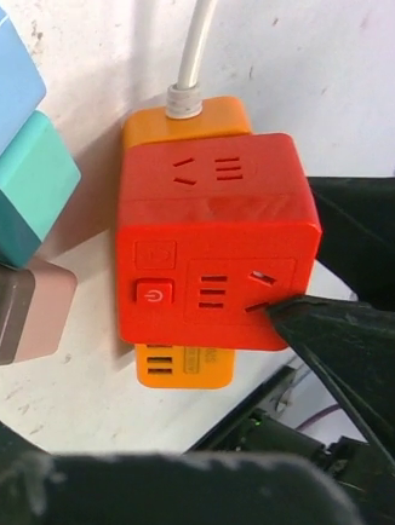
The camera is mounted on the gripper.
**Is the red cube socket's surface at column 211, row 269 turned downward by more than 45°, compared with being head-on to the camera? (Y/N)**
N

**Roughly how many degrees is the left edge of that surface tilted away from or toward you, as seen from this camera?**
5° toward

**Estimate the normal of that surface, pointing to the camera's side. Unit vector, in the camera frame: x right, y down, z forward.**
[0.06, 0.55, -0.83]

